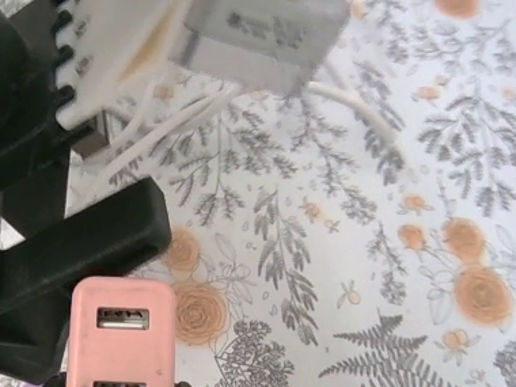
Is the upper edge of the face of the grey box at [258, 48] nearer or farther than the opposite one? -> Nearer
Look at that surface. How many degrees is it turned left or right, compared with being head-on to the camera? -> 16° right
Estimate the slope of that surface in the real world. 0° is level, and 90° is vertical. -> 62°
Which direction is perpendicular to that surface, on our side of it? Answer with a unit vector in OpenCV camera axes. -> [0.27, 0.51, -0.82]
